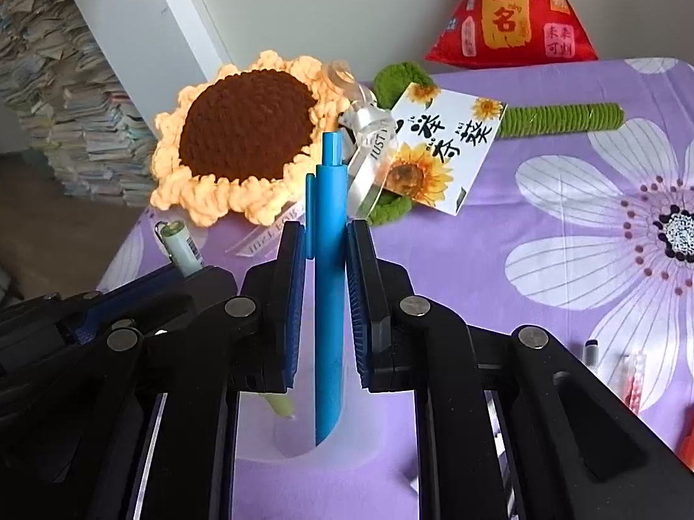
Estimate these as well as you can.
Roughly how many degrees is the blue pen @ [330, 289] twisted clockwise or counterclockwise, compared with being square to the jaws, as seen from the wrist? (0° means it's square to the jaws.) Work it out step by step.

Ends: upper [332, 131]; lower [327, 443]
Axis, lower to upper (right, down, forward): (0.02, -0.94, -0.33)
Fingers: (-0.06, -0.56, 0.83)
Result: 0°.

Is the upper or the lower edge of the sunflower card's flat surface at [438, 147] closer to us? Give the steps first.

Normal (right, down, forward): (-0.24, -0.42, -0.88)
Result: The lower edge.

